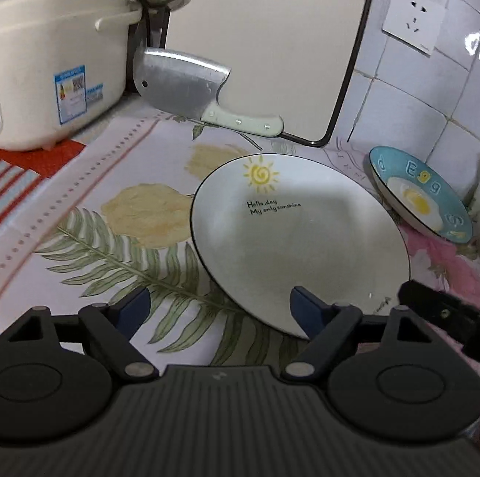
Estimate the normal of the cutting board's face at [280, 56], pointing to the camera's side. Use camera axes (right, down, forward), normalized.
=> [-0.23, 0.59, -0.77]
